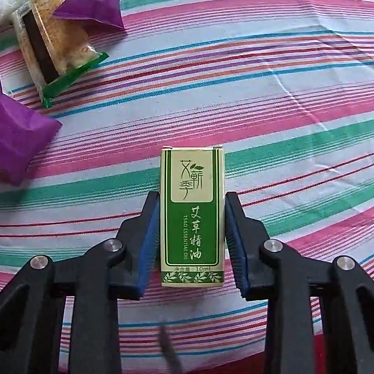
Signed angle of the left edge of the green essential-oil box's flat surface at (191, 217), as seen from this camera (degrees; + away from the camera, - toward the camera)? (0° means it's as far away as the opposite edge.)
-1
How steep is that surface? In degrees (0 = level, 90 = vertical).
4°.
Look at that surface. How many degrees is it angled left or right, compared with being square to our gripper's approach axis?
1° right.
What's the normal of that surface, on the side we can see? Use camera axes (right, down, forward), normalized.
(0.00, -0.04, -1.00)
